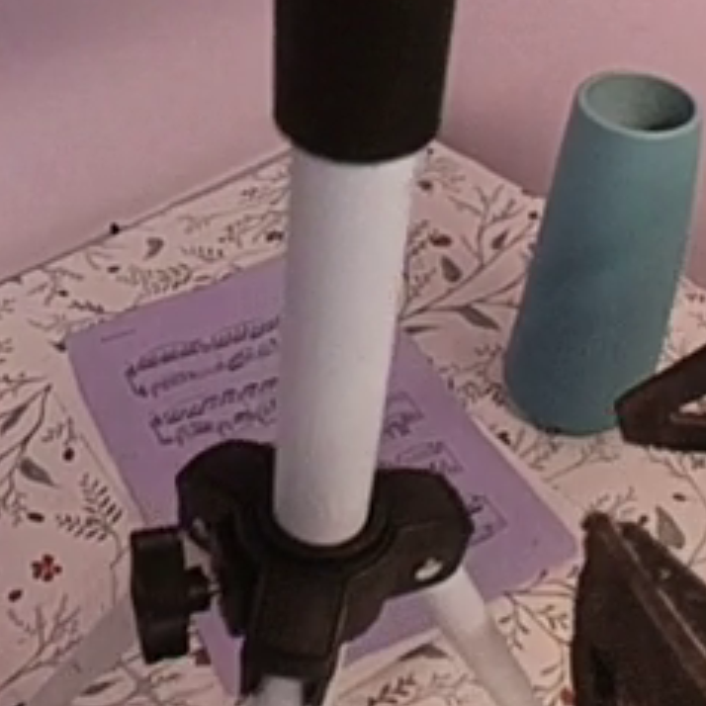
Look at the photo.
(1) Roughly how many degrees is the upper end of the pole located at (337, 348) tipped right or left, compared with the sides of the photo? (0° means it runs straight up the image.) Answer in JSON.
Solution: {"direction": "right", "degrees": 6}
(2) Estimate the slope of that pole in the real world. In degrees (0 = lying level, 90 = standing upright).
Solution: 89 deg
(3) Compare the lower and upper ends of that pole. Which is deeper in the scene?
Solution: The lower end
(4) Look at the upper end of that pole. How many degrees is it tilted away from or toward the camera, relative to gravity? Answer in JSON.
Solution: {"direction": "toward", "degrees": 1}
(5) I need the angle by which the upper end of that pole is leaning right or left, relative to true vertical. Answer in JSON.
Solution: {"direction": "right", "degrees": 1}
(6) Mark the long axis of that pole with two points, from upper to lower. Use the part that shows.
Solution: (355, 151) and (315, 544)
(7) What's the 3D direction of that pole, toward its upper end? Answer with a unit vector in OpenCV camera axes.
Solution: x=0.08, y=-0.71, z=-0.70
